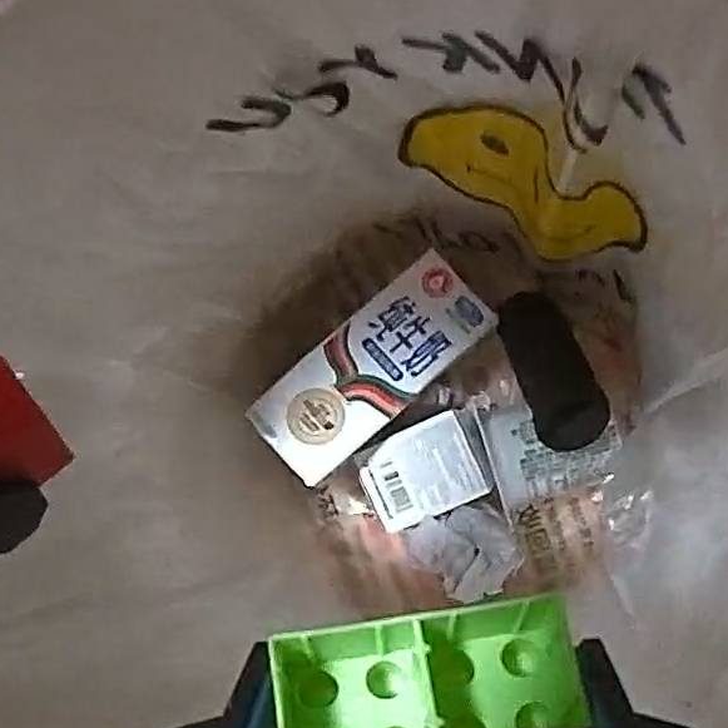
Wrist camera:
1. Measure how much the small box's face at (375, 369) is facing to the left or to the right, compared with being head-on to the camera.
3 degrees left
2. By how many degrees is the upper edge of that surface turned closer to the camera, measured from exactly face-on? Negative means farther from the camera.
-8
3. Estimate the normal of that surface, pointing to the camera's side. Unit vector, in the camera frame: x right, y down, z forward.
[-0.07, -0.15, -0.99]
